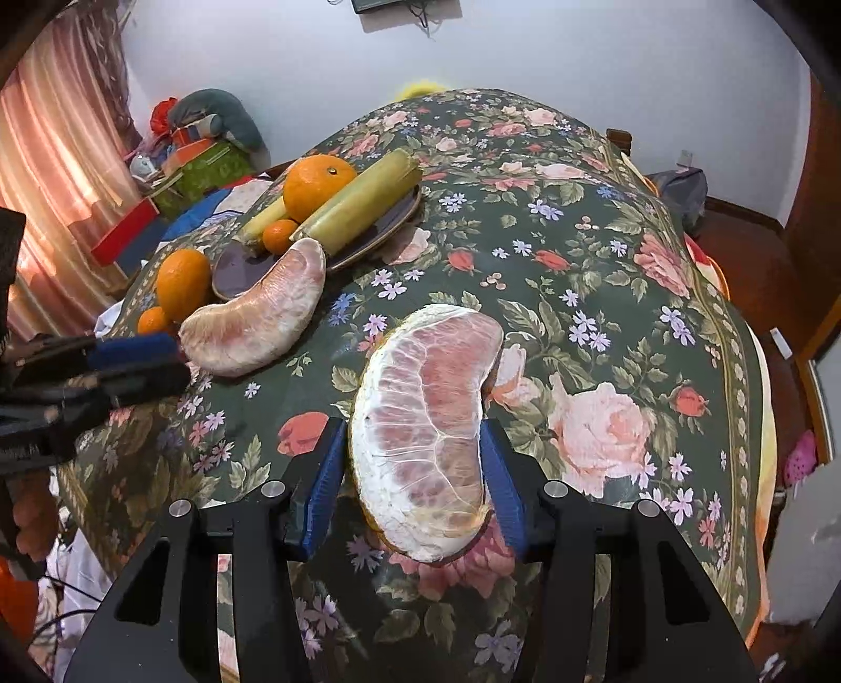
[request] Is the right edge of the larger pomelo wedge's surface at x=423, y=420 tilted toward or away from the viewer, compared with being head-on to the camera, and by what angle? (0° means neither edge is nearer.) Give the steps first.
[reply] Normal (right, down, forward): [0.25, -0.60, -0.76]
Result: Away from the viewer by 16 deg
